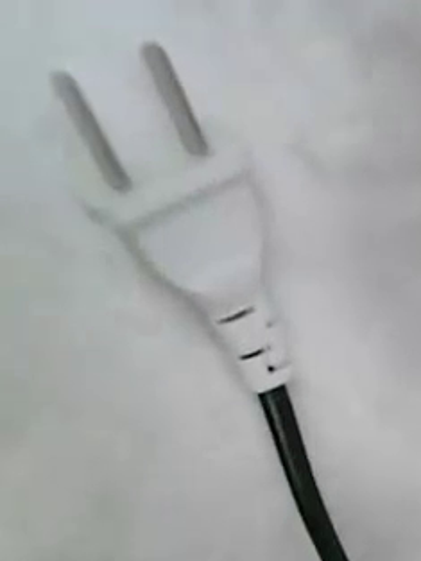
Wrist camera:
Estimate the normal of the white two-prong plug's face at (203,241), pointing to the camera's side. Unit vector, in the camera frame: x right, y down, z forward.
(-0.44, 0.12, -0.89)
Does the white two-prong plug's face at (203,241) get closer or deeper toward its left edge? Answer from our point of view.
deeper
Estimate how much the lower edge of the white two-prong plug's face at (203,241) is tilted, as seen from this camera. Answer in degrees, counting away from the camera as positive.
5
